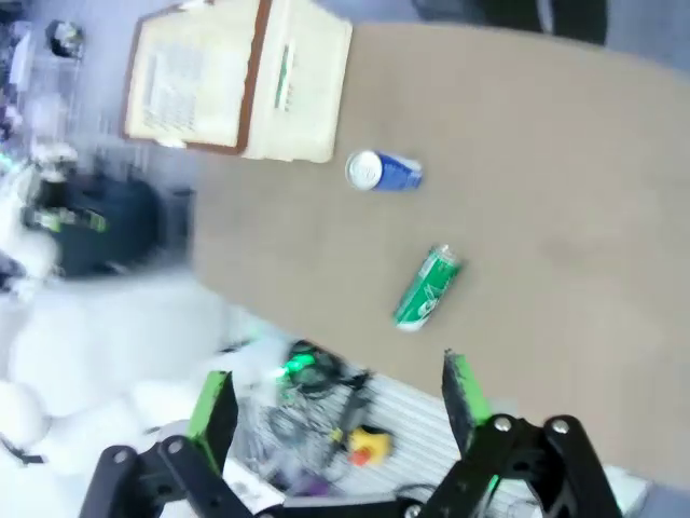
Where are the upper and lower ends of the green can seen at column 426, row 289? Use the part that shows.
column 452, row 248 and column 400, row 329

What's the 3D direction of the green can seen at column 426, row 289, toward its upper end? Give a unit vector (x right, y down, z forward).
x=0.42, y=-0.82, z=-0.40

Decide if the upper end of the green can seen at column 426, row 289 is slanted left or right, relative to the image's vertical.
right

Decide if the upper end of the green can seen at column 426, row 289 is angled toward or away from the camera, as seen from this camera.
toward the camera

